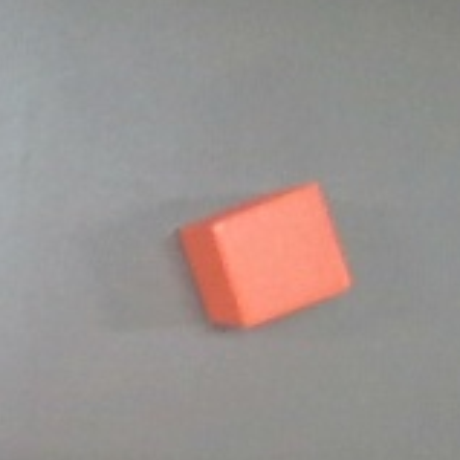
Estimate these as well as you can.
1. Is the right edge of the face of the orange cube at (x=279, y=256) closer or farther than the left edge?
farther
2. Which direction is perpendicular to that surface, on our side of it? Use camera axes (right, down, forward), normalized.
x=0.35, y=-0.04, z=-0.93
